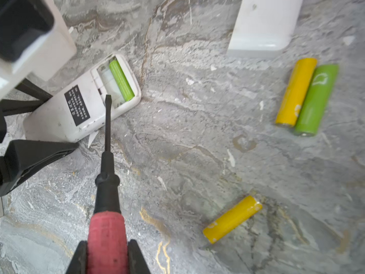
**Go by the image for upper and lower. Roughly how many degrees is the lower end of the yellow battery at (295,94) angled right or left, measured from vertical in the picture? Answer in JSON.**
{"direction": "left", "degrees": 19}

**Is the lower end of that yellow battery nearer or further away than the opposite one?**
nearer

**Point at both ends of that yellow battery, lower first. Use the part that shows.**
(284,126) and (307,58)

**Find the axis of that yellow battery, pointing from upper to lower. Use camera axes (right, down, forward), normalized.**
x=-0.28, y=0.94, z=-0.17

